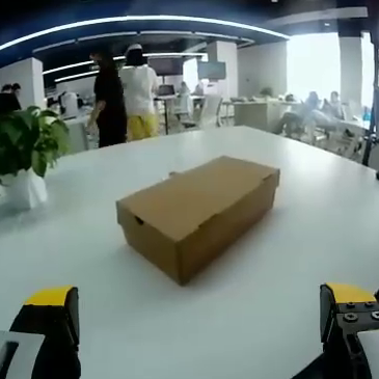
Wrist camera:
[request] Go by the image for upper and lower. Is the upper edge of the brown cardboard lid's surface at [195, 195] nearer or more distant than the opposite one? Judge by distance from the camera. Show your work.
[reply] Normal (right, down, forward): (-0.06, -0.89, -0.44)
Result: More distant
